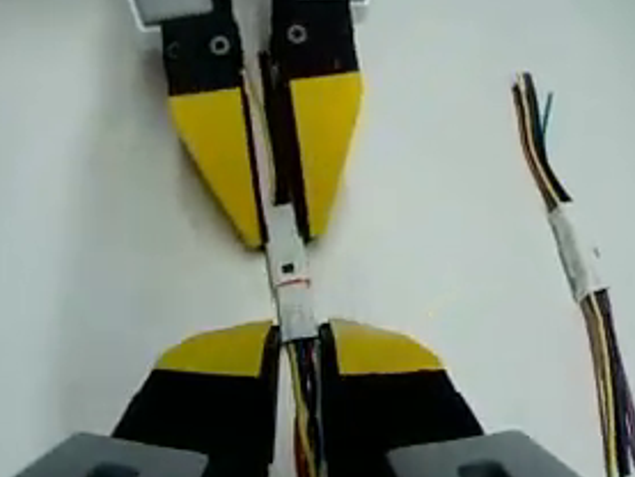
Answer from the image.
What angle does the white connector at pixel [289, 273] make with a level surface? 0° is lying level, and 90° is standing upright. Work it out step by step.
Ends: upper [277, 205]; lower [300, 340]
Axis, lower to upper (right, down, forward): x=-0.18, y=-0.92, z=0.35
Up: x=0.10, y=-0.44, z=-0.89
Result: 4 degrees
